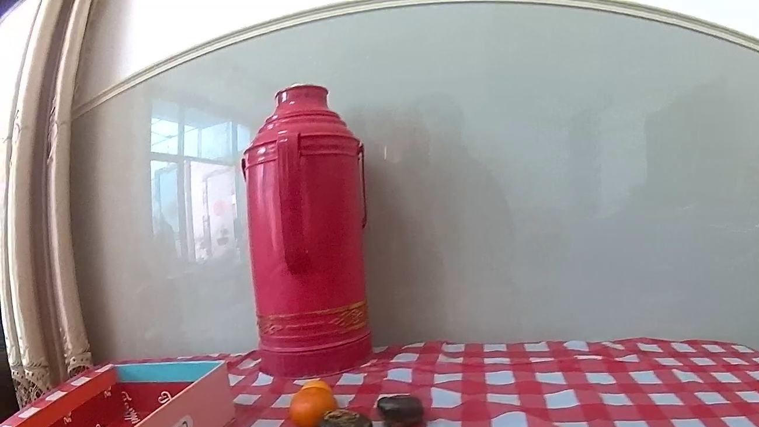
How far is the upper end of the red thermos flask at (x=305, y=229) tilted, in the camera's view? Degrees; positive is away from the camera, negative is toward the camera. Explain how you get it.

Ends: upper (x=307, y=84); lower (x=316, y=376)
Axis, lower to upper (right, down, forward): x=-0.03, y=-1.00, z=0.03
Result: 0

